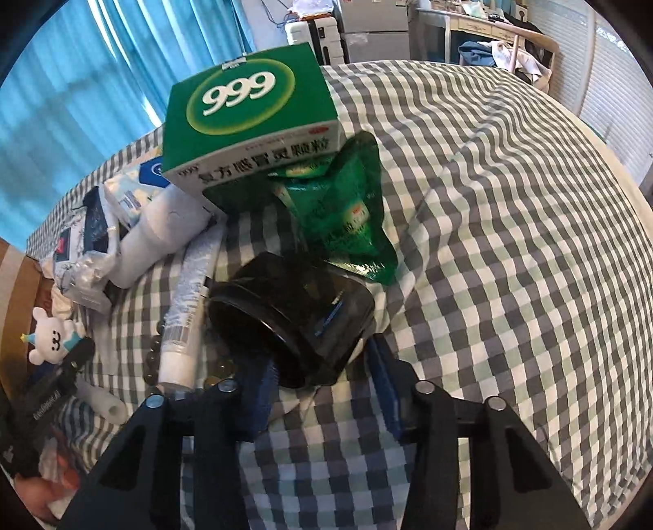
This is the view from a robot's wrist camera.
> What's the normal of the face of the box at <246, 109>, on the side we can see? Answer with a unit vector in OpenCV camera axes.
x=0.00, y=-0.09, z=-1.00
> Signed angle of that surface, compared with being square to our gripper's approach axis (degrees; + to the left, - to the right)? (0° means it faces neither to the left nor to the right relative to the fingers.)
0
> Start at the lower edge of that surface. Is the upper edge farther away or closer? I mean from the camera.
farther away
